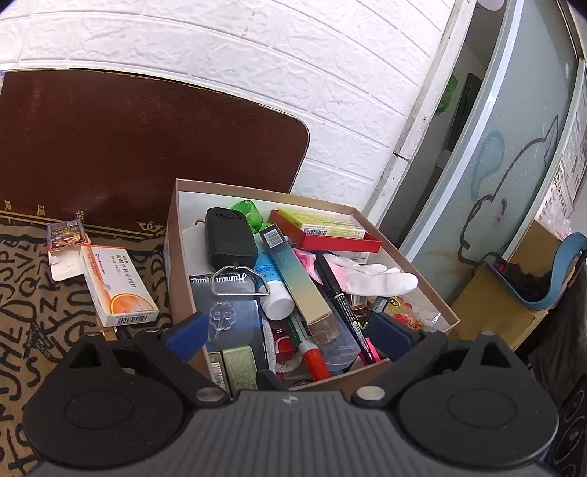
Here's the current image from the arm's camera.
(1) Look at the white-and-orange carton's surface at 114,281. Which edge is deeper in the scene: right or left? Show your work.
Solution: Normal (right, down, forward): x=0.54, y=-0.80, z=-0.25
Result: The right edge
